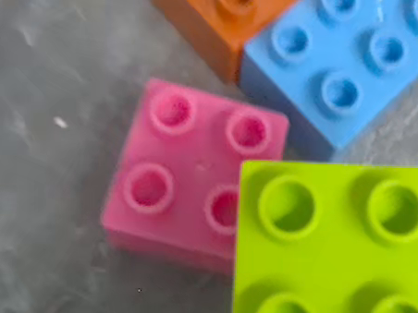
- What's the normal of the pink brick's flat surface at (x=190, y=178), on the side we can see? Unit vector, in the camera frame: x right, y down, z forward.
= [0.02, -0.30, -0.95]
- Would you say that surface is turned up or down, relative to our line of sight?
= up
